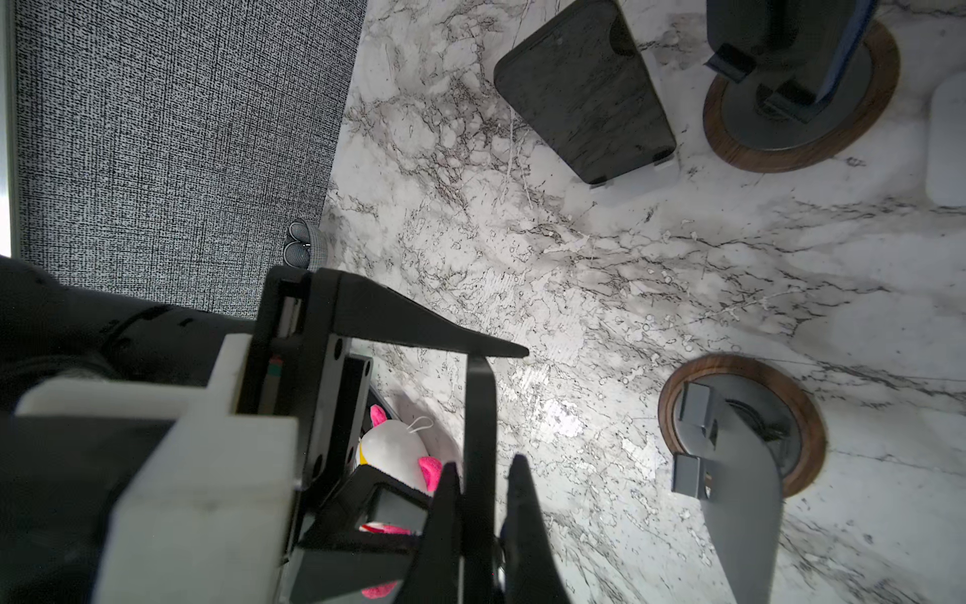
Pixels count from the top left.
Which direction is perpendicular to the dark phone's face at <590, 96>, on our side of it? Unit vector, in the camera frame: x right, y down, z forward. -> (0.02, 0.97, -0.25)
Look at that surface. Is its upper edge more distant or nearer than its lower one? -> Nearer.
